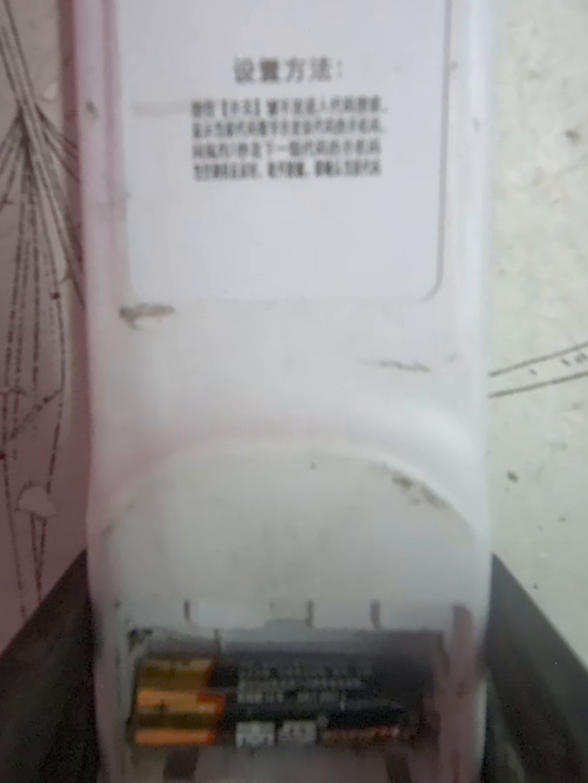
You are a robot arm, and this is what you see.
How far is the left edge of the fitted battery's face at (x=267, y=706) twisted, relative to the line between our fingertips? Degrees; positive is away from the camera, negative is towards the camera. 1
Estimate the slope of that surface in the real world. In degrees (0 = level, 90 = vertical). 5 deg
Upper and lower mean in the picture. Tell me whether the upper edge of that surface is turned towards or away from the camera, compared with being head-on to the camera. towards
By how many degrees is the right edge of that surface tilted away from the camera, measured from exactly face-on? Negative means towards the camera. -2
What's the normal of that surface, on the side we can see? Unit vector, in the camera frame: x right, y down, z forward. [0.00, 0.24, -0.97]
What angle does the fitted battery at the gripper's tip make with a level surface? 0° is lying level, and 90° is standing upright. 0 deg
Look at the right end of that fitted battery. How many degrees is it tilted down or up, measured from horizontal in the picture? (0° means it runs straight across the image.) 1 deg up
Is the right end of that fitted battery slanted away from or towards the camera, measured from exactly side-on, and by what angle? 2 deg towards
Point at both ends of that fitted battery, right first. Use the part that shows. (x=434, y=700) and (x=132, y=707)
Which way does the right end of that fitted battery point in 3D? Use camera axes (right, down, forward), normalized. [1.00, -0.02, 0.00]
